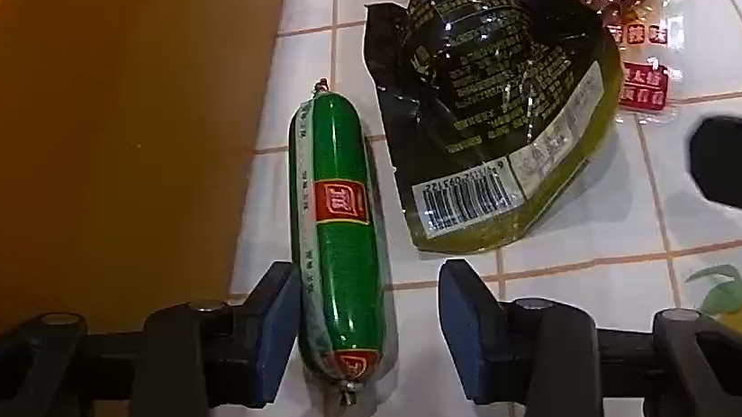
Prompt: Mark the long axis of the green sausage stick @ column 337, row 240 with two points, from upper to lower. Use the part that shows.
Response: column 320, row 80 and column 356, row 399

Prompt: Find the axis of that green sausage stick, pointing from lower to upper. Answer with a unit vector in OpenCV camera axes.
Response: [-0.12, -0.87, 0.48]

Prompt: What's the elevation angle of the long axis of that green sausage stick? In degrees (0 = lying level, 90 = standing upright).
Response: 1 degree

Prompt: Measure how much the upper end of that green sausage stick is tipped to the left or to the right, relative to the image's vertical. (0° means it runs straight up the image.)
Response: to the left by 6 degrees

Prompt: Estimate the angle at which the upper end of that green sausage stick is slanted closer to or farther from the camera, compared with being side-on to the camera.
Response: farther from the camera by 28 degrees

